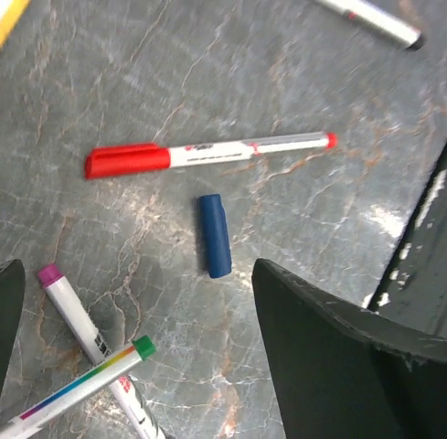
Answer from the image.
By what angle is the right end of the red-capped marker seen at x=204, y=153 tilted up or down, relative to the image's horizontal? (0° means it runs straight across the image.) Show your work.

Ends: right x=336, y=138; left x=84, y=167
Result: 7 deg up

